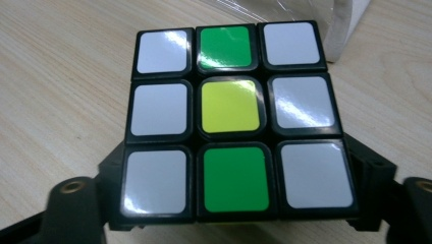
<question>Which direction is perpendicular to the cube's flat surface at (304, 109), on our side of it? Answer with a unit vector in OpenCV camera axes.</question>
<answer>x=-0.07, y=-0.33, z=-0.94</answer>
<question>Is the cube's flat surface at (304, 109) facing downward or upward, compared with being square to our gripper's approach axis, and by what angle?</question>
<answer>37 degrees up.</answer>
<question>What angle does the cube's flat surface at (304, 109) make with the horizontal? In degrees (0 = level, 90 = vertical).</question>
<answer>2 degrees.</answer>
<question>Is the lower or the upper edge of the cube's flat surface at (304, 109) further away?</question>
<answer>Upper.</answer>
